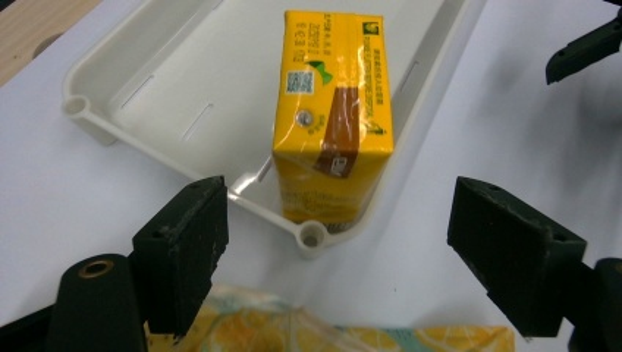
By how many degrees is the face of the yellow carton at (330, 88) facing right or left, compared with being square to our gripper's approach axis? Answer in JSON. {"direction": "right", "degrees": 2}
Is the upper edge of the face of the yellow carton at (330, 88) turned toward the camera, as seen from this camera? no
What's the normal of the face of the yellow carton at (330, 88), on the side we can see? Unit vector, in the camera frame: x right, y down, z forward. (0.02, -0.36, -0.93)
